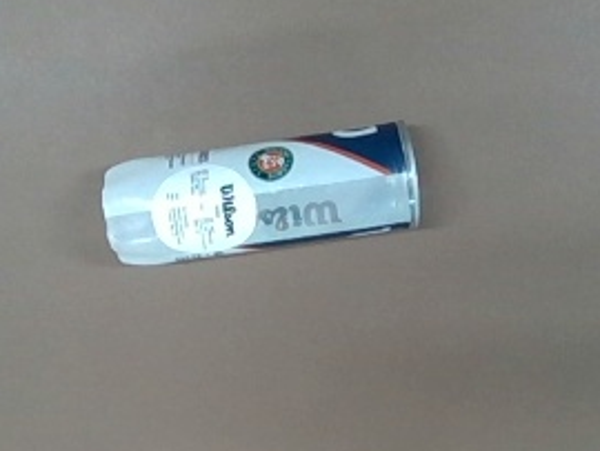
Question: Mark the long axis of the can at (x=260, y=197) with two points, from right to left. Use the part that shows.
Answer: (x=416, y=172) and (x=105, y=223)

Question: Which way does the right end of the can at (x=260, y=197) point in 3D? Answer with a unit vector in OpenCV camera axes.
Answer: x=0.99, y=-0.16, z=0.03

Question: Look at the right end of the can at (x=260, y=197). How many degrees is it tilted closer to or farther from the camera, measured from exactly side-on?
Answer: 0°.

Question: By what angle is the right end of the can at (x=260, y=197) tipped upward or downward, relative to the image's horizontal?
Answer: Up by 9°.

